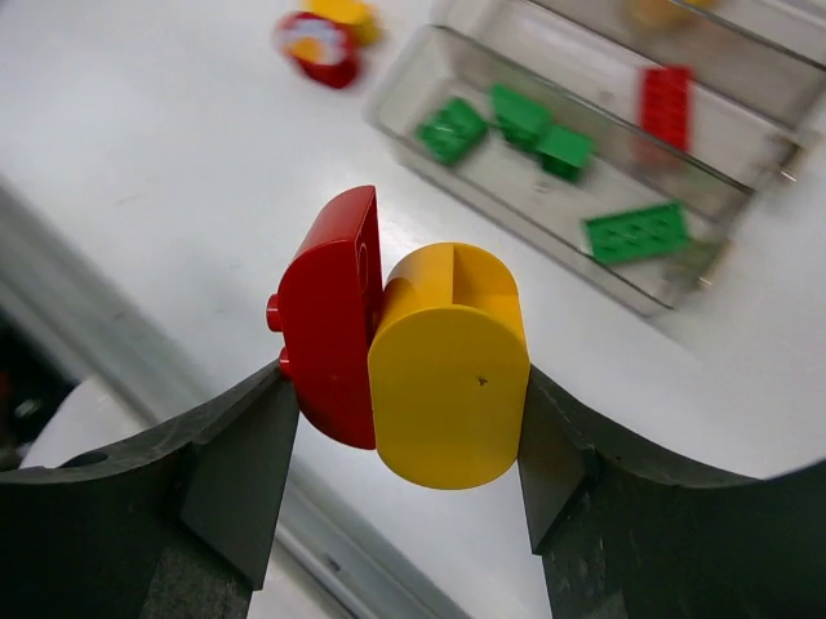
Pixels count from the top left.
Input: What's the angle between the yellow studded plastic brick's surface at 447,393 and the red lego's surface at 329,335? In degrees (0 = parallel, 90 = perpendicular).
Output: 6 degrees
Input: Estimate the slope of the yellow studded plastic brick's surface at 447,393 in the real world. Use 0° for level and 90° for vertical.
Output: 36 degrees
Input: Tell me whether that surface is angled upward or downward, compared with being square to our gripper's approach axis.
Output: Up
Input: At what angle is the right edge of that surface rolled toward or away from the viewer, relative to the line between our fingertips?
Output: 0 degrees
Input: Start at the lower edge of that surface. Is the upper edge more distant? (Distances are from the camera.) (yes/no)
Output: No
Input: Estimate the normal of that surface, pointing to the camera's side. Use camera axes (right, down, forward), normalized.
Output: x=-0.04, y=0.47, z=-0.88
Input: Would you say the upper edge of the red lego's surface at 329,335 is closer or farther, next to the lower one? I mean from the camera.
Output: Closer
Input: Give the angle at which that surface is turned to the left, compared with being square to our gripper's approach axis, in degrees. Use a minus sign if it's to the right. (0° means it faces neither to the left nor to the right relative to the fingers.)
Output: 5
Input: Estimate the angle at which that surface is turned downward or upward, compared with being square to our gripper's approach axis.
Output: Up by 19 degrees
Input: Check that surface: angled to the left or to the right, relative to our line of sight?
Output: Left
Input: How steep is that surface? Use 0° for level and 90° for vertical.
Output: 38 degrees
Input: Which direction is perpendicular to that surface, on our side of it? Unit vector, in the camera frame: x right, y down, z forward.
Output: x=-0.11, y=0.52, z=-0.85
